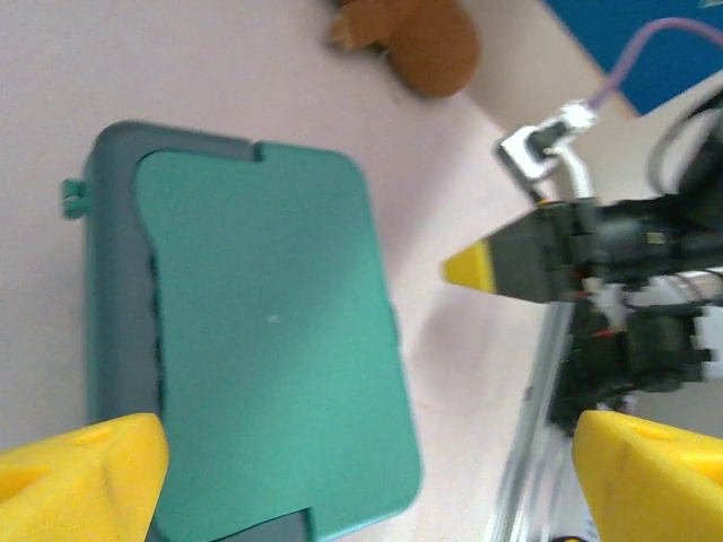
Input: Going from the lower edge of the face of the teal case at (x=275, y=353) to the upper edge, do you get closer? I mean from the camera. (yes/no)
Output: No.
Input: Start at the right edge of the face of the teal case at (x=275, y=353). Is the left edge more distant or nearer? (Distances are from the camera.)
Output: Nearer.
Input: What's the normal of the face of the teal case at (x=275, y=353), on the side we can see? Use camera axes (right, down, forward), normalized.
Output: (0.52, -0.32, -0.79)
